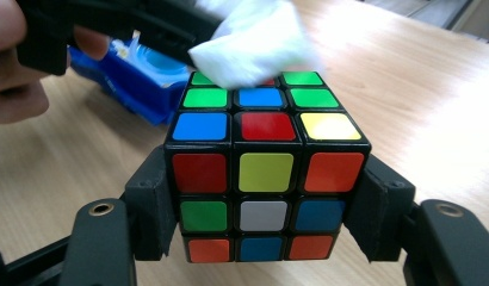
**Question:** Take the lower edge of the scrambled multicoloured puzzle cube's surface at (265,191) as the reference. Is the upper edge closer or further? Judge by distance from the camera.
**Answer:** Closer

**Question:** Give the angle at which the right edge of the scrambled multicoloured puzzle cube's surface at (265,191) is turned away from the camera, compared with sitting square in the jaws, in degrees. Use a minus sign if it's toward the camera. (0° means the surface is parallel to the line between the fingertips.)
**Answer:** 2

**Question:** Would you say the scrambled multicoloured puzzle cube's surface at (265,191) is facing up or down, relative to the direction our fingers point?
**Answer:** Down

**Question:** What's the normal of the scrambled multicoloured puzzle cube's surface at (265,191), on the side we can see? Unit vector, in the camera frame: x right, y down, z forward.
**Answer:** x=0.07, y=0.53, z=-0.85

